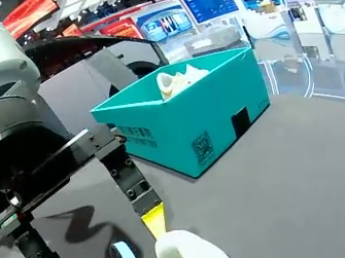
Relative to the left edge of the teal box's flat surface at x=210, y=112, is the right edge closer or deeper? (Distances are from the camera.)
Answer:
deeper
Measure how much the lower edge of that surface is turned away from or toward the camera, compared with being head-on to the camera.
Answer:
away by 2°
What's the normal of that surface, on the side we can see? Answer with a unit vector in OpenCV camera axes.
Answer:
x=0.61, y=0.07, z=-0.79
